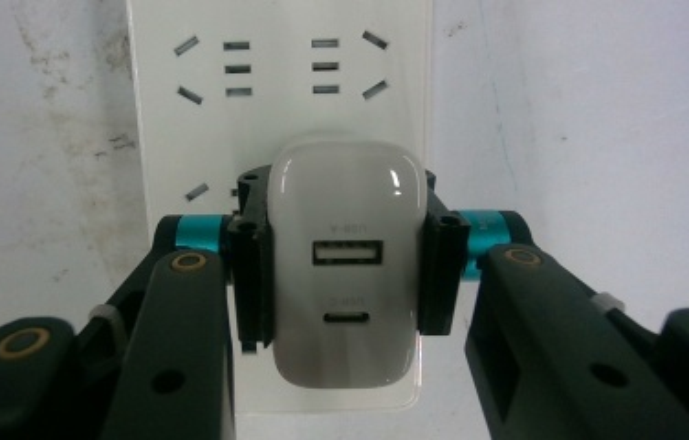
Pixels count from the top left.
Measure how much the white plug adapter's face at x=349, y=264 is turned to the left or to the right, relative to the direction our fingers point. Left by 1°.
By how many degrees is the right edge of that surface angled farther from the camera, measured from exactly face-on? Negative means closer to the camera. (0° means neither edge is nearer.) 6
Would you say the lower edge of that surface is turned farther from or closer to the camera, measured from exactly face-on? Farther.
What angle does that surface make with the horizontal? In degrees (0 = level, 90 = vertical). 2°.
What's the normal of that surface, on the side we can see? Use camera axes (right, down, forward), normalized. [0.10, 0.22, -0.97]
